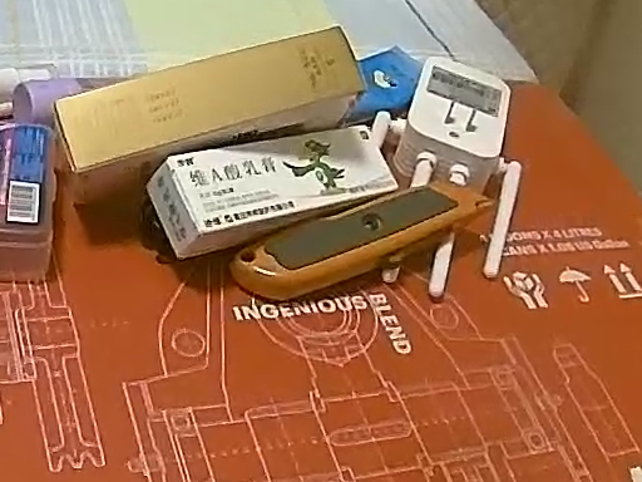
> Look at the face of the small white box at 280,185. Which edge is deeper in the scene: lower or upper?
Upper
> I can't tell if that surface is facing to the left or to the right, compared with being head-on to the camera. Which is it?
Right
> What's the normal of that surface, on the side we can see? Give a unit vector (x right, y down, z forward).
(0.54, -0.42, -0.73)
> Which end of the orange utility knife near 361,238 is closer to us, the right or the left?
Left
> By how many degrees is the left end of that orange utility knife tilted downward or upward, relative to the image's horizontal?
21° down
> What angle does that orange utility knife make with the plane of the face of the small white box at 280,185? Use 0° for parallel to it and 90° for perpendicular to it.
13°
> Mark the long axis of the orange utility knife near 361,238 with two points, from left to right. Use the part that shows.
236,285 and 485,191
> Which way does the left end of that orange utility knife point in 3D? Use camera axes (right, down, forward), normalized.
(-0.82, 0.31, -0.48)
